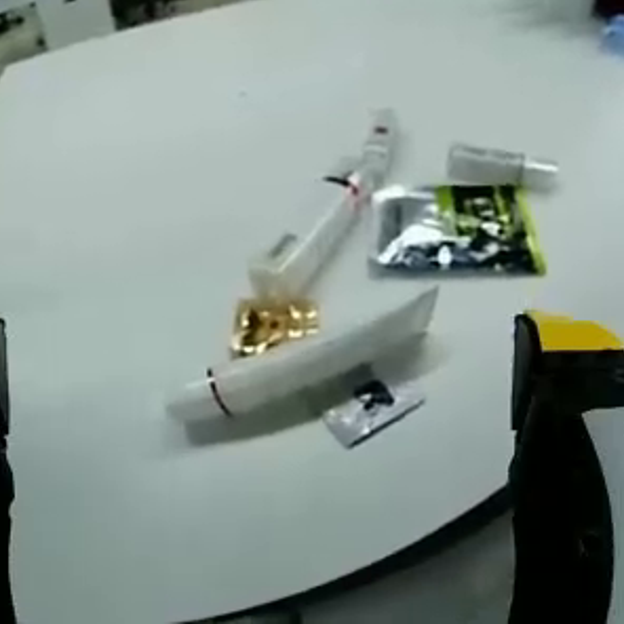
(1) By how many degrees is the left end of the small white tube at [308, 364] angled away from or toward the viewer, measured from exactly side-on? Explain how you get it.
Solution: Ends: left [168, 409]; right [442, 303]
Axis, right to left (right, down, forward): x=-0.92, y=0.35, z=-0.19
Result: 9 degrees toward
